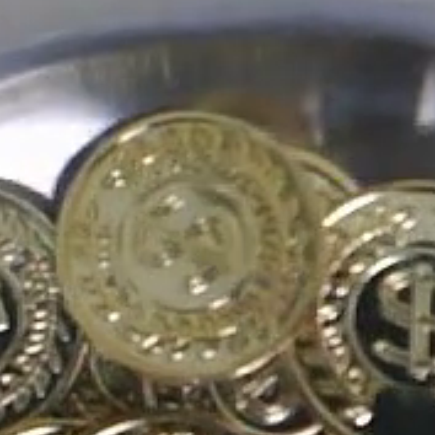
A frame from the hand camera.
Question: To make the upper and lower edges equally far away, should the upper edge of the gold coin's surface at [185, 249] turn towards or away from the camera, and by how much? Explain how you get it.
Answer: Normal (right, down, forward): x=-0.11, y=-0.10, z=-0.99
Result: turn it 4° towards the camera

